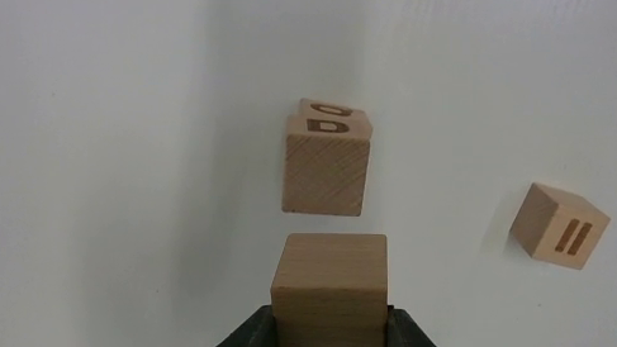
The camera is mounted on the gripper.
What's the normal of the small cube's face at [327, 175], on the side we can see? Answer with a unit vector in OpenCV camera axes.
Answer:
[0.00, 0.34, -0.94]
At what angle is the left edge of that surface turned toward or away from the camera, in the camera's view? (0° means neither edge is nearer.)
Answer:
Toward the camera by 2°
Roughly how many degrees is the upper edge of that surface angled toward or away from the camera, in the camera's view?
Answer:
Toward the camera by 20°
